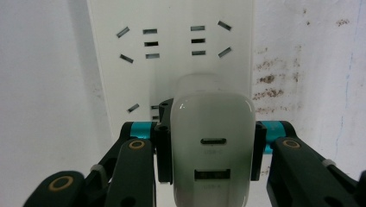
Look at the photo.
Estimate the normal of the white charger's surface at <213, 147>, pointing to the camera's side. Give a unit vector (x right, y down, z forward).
(-0.01, 0.25, -0.97)
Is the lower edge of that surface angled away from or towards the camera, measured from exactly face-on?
Away.
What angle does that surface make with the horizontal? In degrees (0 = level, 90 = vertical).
2 degrees.
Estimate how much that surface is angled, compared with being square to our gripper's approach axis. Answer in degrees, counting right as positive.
-1
